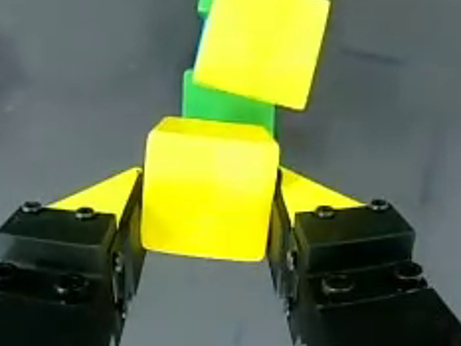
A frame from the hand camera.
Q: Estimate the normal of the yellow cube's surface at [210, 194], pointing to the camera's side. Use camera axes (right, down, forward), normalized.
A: (0.03, 0.26, -0.97)
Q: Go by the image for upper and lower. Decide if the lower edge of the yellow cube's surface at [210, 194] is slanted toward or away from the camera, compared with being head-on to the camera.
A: Away from the camera
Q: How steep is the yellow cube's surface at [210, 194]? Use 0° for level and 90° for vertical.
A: 1°
